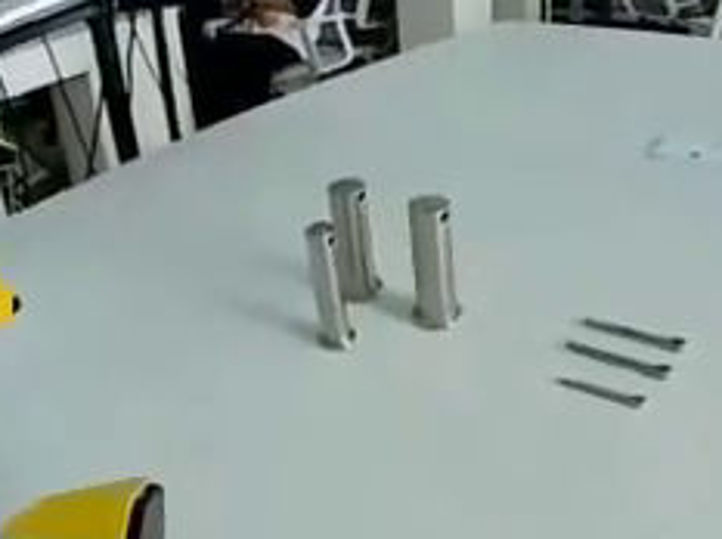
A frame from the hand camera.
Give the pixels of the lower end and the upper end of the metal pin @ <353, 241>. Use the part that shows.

<361, 301> and <346, 180>

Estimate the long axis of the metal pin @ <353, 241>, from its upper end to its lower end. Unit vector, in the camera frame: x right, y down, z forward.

[0.11, 0.88, 0.47]

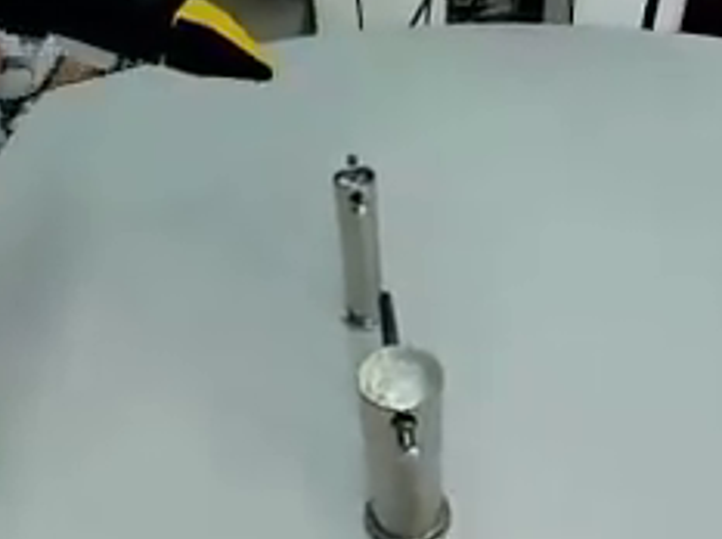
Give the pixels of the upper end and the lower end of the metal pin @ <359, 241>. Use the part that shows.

<353, 156> and <366, 327>

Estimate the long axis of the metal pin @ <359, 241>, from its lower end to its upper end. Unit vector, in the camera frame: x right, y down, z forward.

[-0.07, -0.77, -0.63]

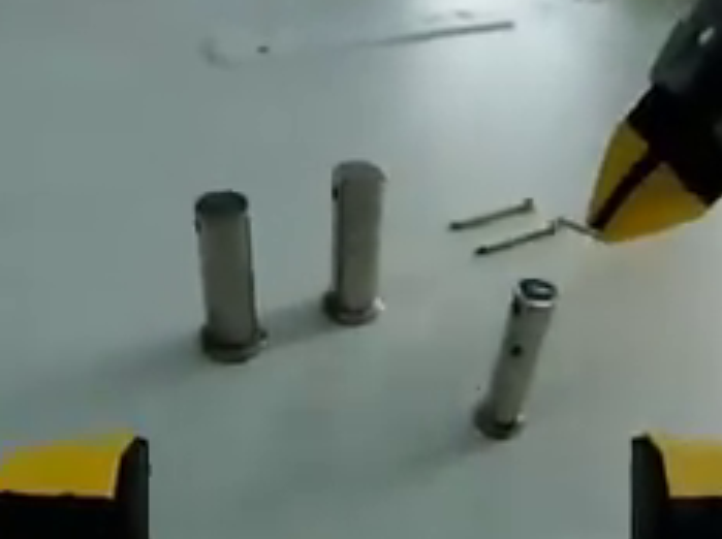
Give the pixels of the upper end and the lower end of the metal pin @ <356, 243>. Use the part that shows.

<360, 163> and <352, 323>

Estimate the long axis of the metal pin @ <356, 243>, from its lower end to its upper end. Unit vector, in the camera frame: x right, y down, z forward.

[0.05, -0.79, -0.61]

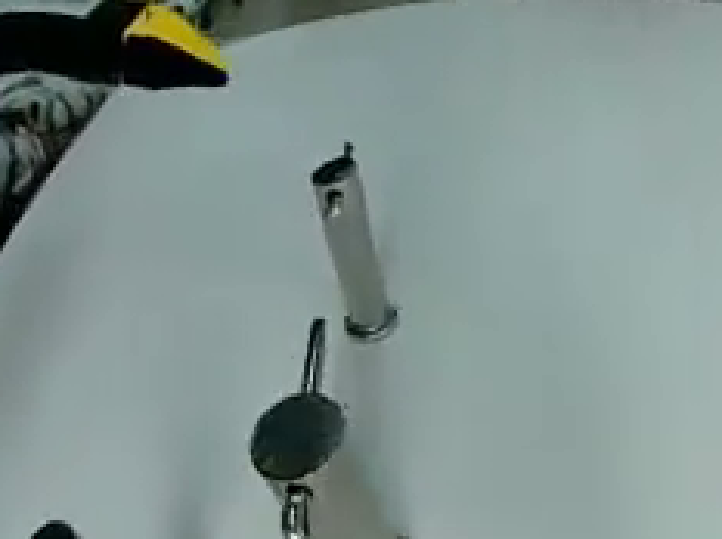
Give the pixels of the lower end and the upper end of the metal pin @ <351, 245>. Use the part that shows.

<378, 338> and <327, 152>

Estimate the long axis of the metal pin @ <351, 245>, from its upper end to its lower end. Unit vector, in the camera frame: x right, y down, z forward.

[0.23, 0.73, 0.65]

